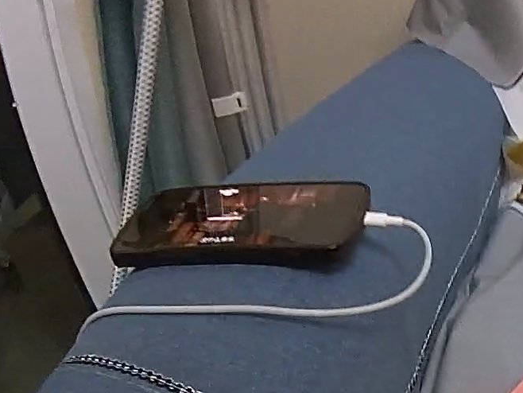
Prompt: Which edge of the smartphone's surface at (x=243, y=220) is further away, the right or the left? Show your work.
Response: Normal (right, down, forward): [-0.17, -0.86, -0.48]
Result: left

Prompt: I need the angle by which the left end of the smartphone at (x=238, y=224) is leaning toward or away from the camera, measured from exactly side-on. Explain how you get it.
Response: Ends: left (x=110, y=235); right (x=369, y=220)
Axis, right to left (right, down, forward): [-0.95, 0.01, 0.32]
Result: away by 22°

